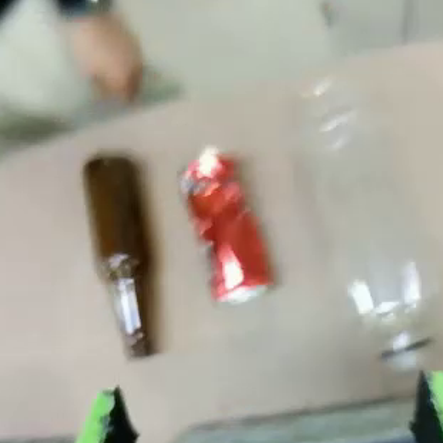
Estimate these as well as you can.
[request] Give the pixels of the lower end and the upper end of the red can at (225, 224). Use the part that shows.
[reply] (251, 299) and (200, 149)
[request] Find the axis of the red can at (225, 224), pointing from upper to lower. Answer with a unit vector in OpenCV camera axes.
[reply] (0.31, 0.92, -0.24)
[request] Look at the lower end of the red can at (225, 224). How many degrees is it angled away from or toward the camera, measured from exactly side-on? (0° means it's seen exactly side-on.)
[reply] 14° toward.
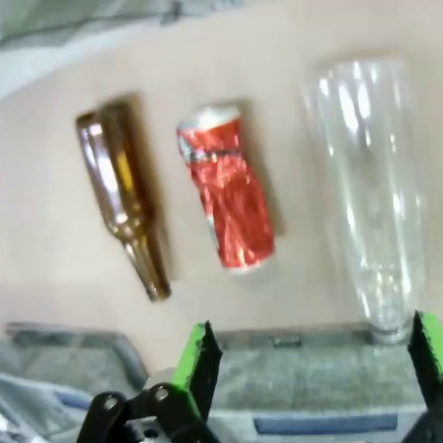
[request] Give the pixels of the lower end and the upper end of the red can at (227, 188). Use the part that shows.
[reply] (256, 267) and (199, 109)
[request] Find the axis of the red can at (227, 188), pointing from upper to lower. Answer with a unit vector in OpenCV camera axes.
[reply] (0.34, 0.87, 0.37)
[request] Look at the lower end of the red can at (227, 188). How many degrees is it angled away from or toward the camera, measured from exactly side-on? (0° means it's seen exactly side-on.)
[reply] 18° away.
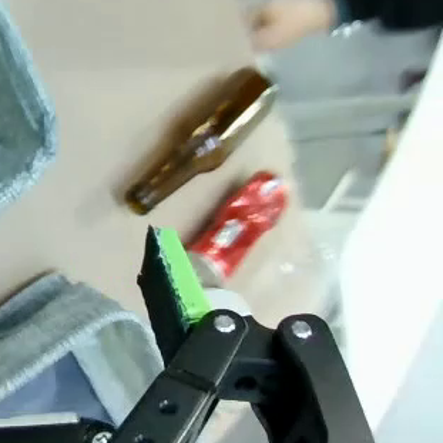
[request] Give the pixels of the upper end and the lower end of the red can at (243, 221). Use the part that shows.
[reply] (280, 177) and (204, 264)
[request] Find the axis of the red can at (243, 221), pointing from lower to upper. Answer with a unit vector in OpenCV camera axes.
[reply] (0.60, -0.63, 0.49)
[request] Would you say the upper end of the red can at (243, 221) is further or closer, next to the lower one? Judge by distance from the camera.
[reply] Further.
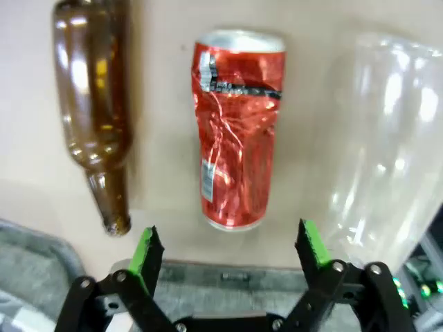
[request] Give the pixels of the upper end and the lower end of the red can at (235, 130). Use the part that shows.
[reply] (234, 30) and (234, 230)
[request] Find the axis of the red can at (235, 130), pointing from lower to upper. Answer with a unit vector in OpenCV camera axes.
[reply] (-0.02, -0.87, -0.49)
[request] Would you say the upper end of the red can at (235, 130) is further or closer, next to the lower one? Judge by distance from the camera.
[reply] Closer.
